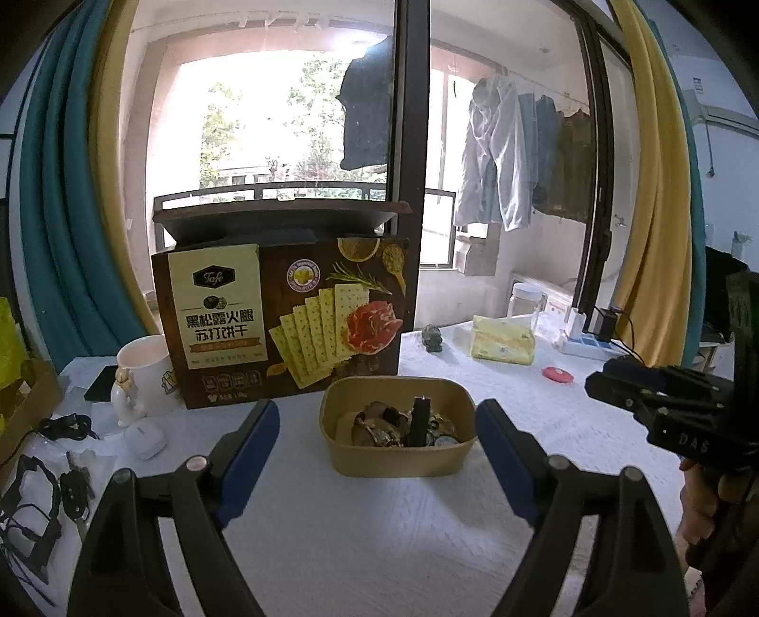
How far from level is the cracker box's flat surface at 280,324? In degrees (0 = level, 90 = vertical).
90°.
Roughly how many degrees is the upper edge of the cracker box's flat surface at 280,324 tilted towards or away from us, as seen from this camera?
23° towards us.
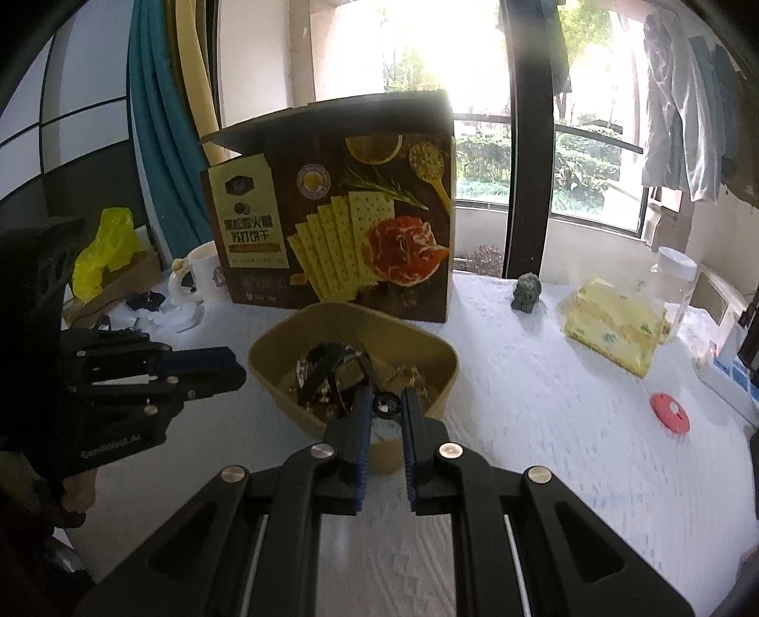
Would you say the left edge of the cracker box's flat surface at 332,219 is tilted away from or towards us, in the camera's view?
Away from us.
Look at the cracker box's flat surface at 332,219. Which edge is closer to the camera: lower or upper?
The upper edge.
